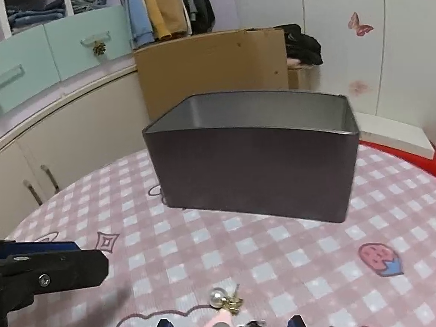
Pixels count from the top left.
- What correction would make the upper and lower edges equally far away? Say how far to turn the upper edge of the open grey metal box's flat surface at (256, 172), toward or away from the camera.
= Turn it away from the camera by 32 deg
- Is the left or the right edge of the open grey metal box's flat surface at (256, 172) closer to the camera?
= Right
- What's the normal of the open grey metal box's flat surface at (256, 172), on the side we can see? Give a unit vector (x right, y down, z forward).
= x=-0.30, y=0.50, z=-0.81
